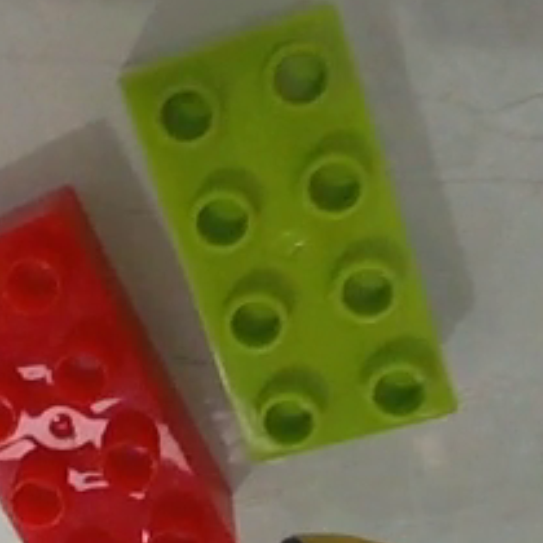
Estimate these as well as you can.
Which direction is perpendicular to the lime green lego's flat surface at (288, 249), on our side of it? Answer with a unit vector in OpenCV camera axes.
[0.08, 0.27, -0.96]
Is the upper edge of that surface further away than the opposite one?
no
